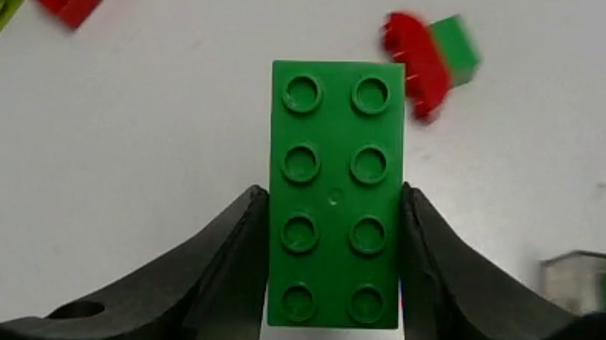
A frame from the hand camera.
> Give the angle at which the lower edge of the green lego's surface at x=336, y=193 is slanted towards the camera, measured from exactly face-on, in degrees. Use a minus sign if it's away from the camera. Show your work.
Normal (right, down, forward): [-0.05, -0.03, -1.00]
Result: 0
